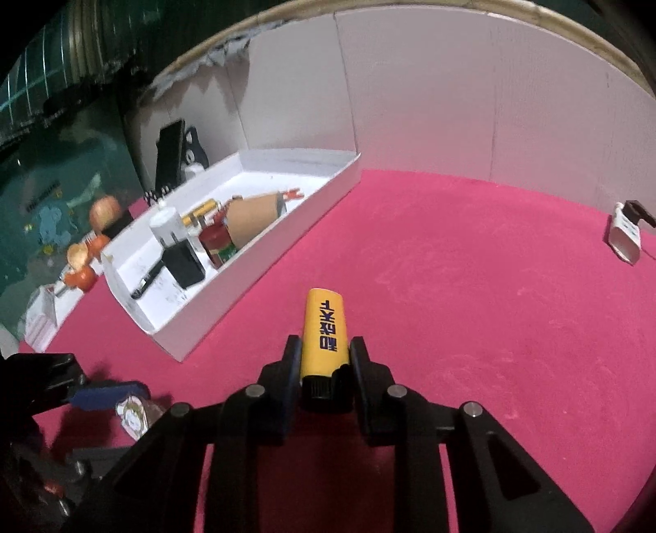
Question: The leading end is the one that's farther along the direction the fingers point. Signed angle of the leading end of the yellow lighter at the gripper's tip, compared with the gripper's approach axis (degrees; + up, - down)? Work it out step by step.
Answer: Ends: upper (324, 288); lower (327, 412)
Axis, lower to upper (right, down, forward): (-0.03, -0.55, 0.83)
Fingers: (-0.01, -0.22, 0.98)
Result: 21

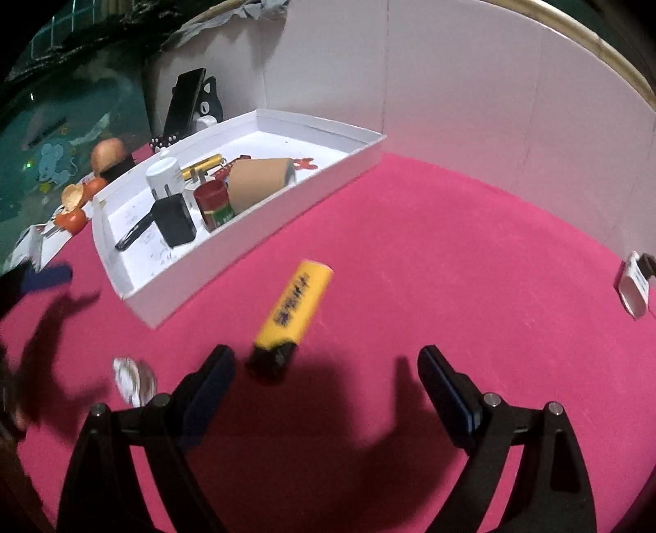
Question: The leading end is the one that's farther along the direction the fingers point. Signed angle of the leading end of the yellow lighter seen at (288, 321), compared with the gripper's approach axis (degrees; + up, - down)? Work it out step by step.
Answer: Ends: upper (321, 262); lower (257, 379)
Axis, lower to upper (right, down, forward): (0.39, -0.73, 0.55)
Fingers: (-0.01, -0.22, 0.98)
Result: 41

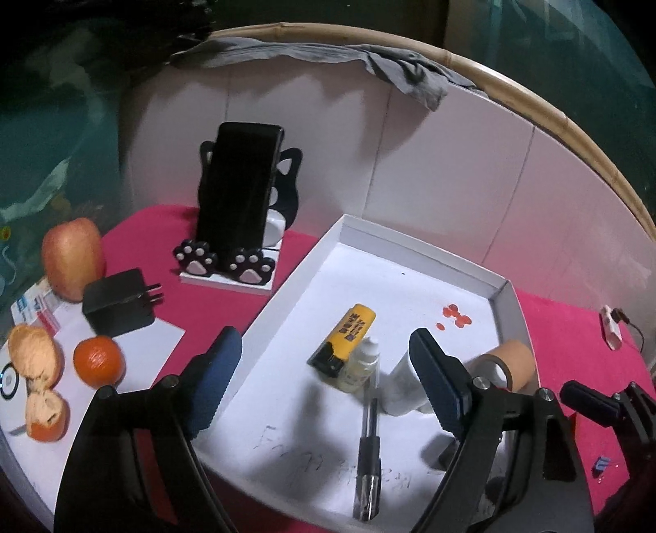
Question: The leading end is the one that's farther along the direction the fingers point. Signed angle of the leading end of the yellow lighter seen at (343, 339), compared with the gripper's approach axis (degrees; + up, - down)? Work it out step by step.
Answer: Ends: upper (365, 305); lower (321, 372)
Axis, lower to upper (right, down, forward): (0.48, -0.49, 0.72)
Fingers: (-0.02, -0.26, 0.97)
Result: 20

